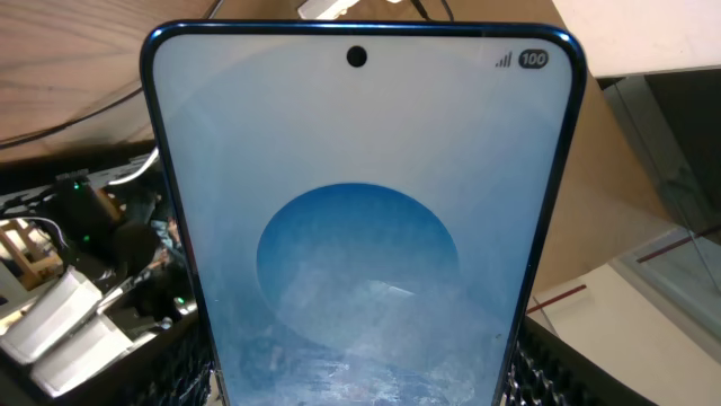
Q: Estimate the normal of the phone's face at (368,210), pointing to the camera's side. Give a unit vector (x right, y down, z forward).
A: (-0.04, 0.39, -0.92)
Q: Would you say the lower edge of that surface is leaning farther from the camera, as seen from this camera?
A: yes
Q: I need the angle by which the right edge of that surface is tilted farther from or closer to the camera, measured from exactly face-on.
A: 1° closer
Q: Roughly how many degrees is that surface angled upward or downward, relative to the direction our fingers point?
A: 3° up
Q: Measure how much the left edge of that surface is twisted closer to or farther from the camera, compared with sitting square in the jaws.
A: 2° farther
